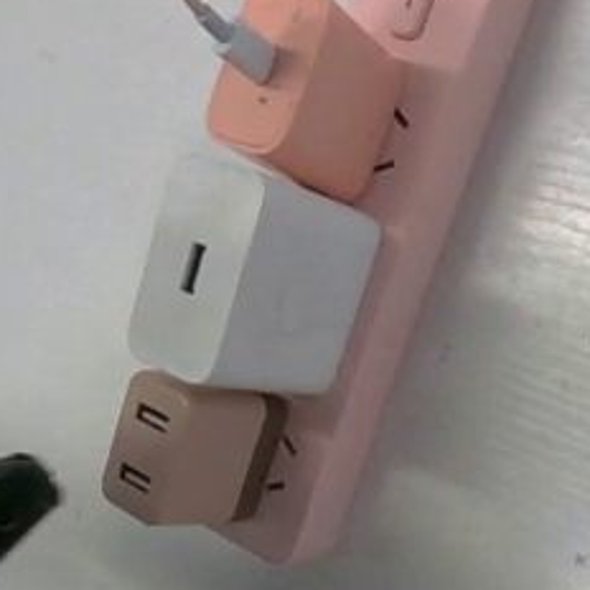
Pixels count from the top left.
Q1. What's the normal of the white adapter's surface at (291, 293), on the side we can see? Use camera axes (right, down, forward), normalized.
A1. [0.75, 0.28, -0.60]

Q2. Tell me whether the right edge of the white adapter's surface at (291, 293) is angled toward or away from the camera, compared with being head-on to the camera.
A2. away from the camera

